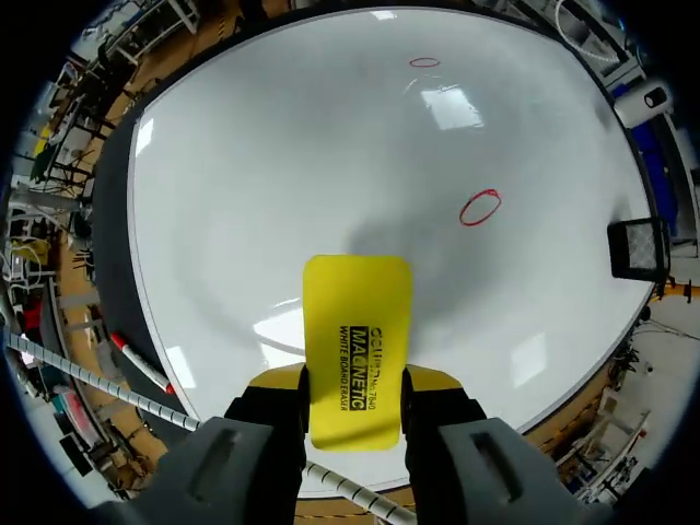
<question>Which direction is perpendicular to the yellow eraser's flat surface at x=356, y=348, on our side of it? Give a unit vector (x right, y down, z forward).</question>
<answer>x=-0.02, y=-0.08, z=-1.00</answer>
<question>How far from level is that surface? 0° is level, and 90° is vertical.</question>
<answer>4°</answer>
